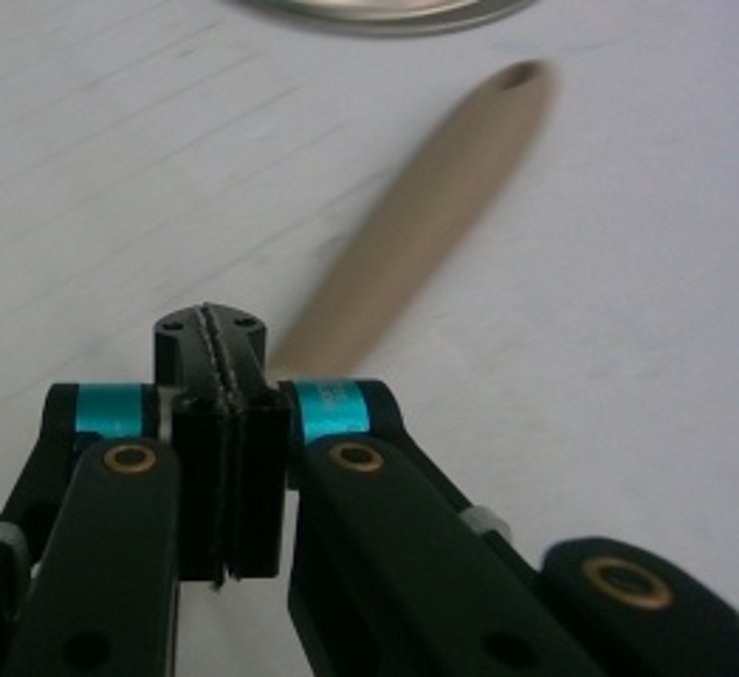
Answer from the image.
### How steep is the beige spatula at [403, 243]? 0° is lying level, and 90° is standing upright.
1°

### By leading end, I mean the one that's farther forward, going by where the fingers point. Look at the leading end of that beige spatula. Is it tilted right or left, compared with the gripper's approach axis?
right

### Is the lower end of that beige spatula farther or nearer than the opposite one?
nearer

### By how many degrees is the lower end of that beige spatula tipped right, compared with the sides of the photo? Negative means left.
-37

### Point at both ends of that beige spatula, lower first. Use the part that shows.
[291, 392] and [540, 62]

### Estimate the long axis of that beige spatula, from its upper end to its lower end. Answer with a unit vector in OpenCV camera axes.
[-0.48, 0.70, -0.52]

